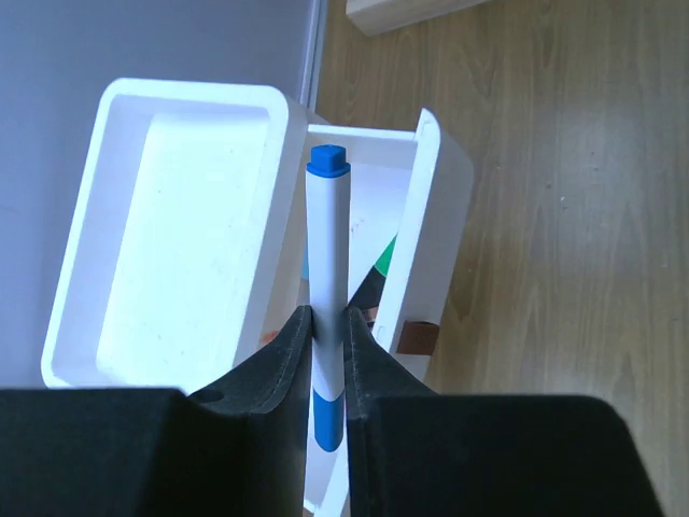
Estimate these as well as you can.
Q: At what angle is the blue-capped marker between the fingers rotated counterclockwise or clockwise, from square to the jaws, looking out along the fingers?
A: 1 degree clockwise
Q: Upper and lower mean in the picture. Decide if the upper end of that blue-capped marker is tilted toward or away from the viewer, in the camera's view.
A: Toward the viewer
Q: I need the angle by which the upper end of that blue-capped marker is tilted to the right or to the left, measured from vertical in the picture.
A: 0 degrees
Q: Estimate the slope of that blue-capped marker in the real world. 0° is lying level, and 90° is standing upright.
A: 26 degrees
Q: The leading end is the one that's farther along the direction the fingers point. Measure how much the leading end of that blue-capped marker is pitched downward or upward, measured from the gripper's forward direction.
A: 65 degrees upward
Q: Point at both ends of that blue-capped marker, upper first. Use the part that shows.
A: (328, 145) and (328, 451)
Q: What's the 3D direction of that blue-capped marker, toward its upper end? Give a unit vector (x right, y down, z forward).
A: [0.02, -0.91, -0.41]
